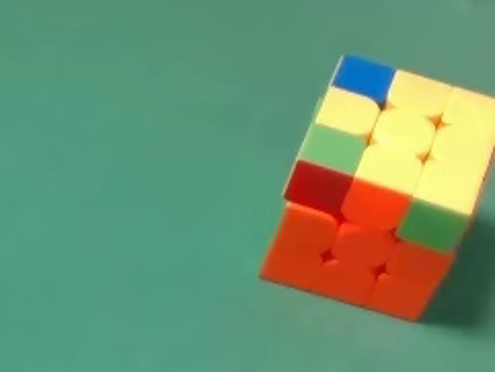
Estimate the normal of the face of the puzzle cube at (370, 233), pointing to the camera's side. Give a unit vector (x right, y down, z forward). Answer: (-0.21, 0.69, -0.69)
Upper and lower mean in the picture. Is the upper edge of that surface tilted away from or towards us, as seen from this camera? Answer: towards
